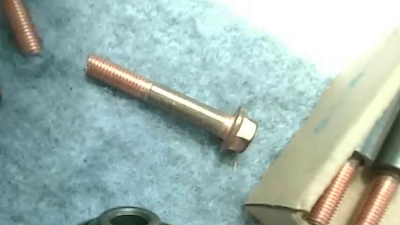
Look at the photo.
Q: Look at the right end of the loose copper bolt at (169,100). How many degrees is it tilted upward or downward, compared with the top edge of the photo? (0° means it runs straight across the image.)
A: 25 degrees down
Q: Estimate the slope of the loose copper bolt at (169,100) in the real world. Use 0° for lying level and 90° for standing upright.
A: 5 degrees
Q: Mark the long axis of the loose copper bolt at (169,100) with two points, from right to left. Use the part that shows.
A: (253,138) and (85,62)
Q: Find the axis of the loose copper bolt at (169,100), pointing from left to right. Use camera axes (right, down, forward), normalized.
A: (0.91, 0.42, 0.02)
